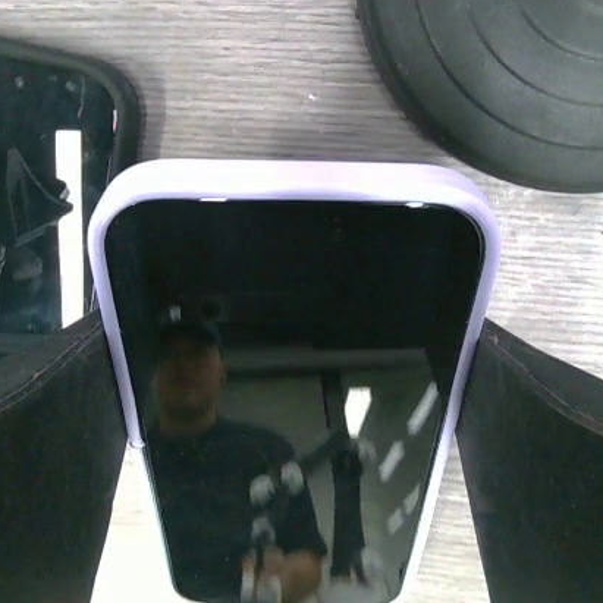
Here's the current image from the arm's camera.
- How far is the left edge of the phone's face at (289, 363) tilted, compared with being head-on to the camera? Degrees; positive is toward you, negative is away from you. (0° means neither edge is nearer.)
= 0
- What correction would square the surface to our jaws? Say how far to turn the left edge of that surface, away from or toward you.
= Turn it 1° away from me
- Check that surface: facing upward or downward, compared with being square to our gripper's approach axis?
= Upward
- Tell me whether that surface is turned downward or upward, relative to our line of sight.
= Downward
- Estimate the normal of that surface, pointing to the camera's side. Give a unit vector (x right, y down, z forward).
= [0.01, 0.56, -0.83]
